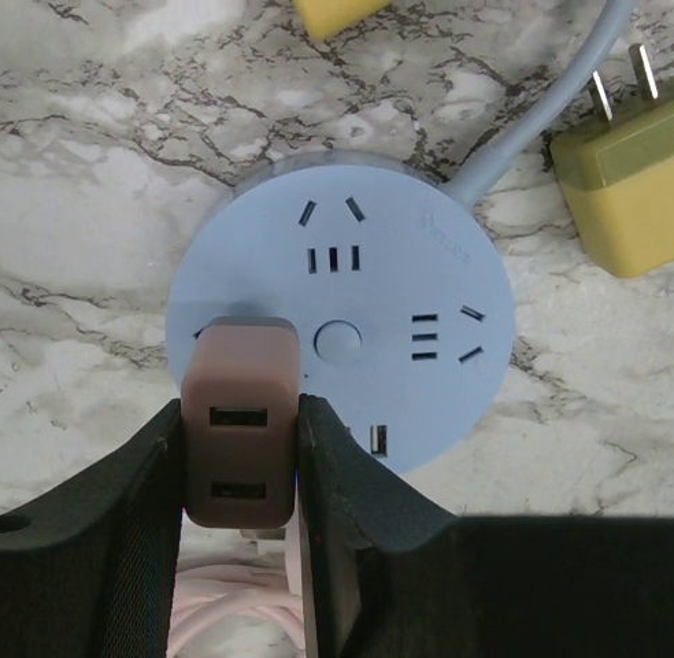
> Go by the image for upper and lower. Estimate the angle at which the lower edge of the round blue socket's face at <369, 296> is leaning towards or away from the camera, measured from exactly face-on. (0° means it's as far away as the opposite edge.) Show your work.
Normal (right, down, forward): [0.08, 0.36, -0.93]
Result: 18° away.
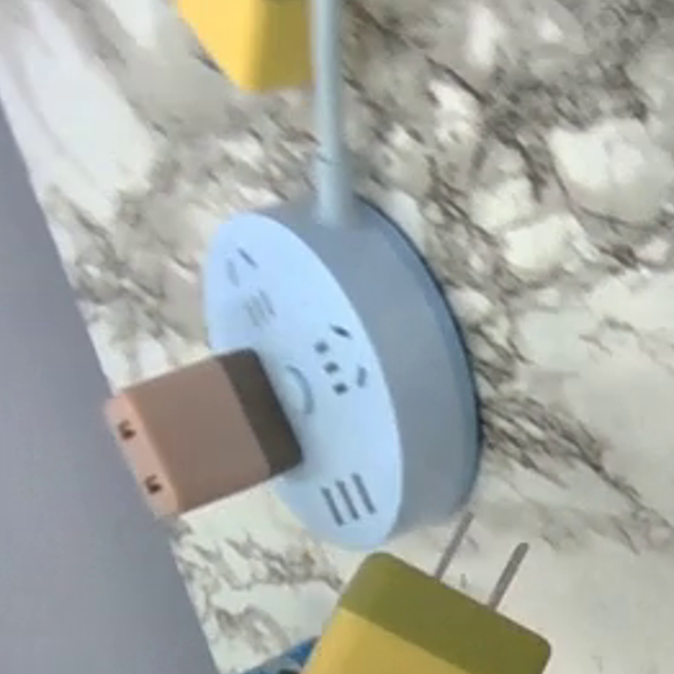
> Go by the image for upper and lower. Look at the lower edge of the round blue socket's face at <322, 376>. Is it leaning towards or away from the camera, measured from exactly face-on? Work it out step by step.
Normal (right, down, forward): [-0.83, 0.29, -0.48]
Result: Away.
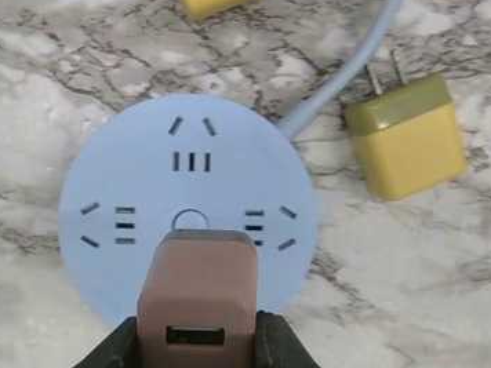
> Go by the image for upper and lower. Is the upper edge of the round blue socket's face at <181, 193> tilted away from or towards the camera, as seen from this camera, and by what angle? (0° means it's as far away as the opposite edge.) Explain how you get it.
Normal (right, down, forward): [0.15, 0.06, -0.99]
Result: 4° towards.
